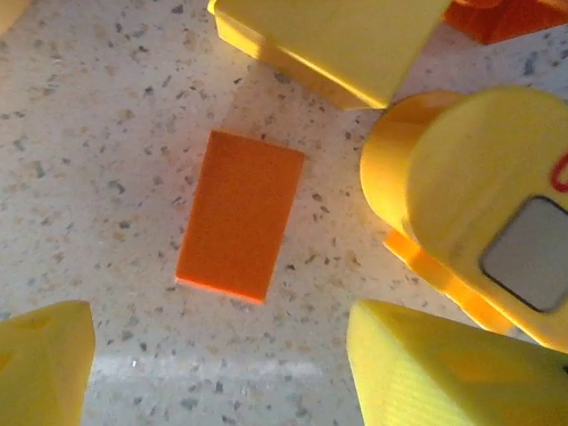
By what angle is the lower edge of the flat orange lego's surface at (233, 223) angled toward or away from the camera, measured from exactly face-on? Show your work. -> Normal (right, down, forward): x=0.12, y=0.20, z=-0.97
Result: Away from the camera by 13°.
